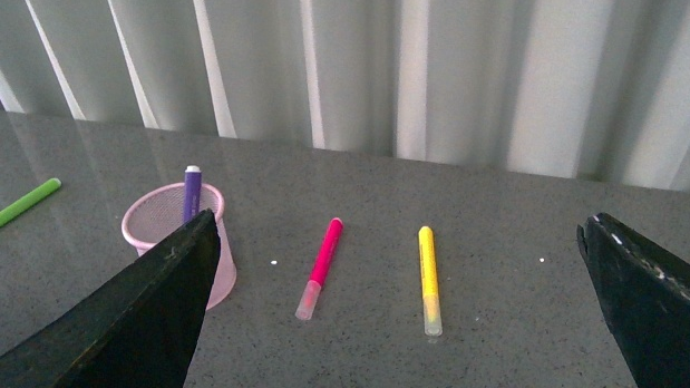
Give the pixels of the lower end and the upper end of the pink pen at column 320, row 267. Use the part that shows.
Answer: column 302, row 319 and column 338, row 218
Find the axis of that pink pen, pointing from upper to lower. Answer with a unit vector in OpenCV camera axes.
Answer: [-0.24, 0.65, -0.73]
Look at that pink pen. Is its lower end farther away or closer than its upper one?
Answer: Closer
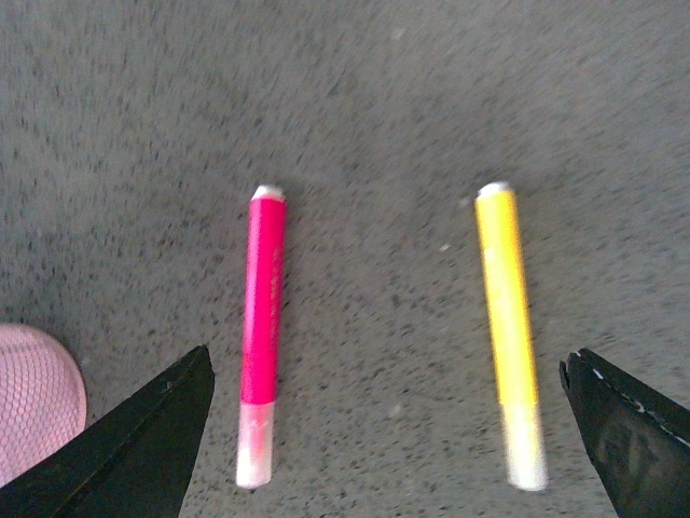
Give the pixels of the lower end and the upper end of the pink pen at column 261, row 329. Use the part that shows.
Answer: column 253, row 488 and column 270, row 185
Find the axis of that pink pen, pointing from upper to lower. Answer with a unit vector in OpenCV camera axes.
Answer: [-0.04, 0.99, -0.10]
